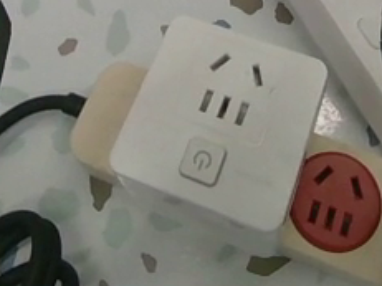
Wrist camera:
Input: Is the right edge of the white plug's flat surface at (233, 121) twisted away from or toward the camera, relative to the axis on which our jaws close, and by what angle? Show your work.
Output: Normal (right, down, forward): x=-0.09, y=-0.24, z=-0.97
Line between the fingertips: x=1.00, y=0.01, z=-0.04
Result: 3 deg toward
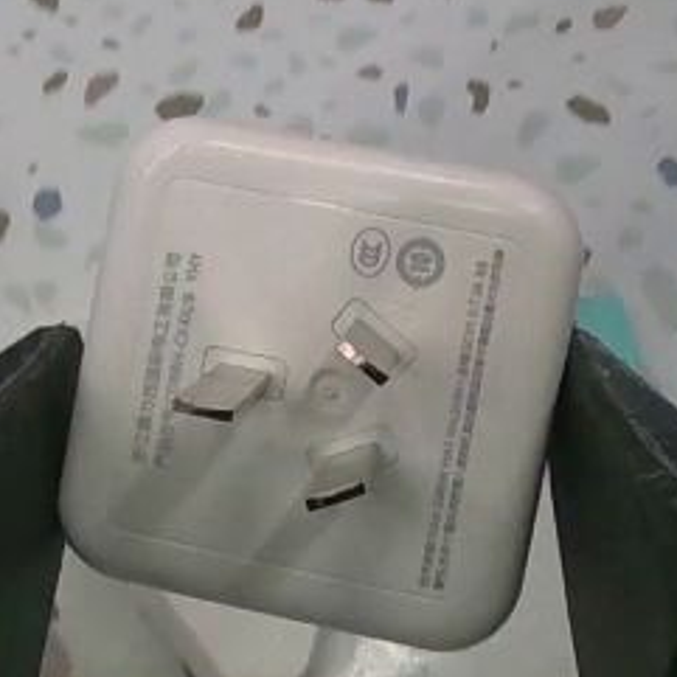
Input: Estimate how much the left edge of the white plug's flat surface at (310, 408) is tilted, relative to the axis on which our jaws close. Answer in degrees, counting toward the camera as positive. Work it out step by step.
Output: Normal (right, down, forward): x=-0.10, y=0.08, z=-0.99
Line between the fingertips: x=1.00, y=0.00, z=-0.01
Result: -5
